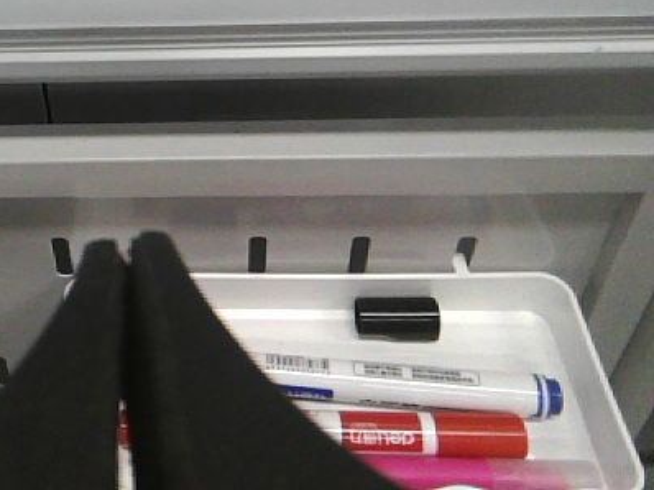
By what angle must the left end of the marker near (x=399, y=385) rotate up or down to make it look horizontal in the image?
turn it down by 5°

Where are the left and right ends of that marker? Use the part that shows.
(x=253, y=373) and (x=562, y=397)

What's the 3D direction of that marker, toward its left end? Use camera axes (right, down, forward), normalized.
x=-1.00, y=-0.02, z=-0.07

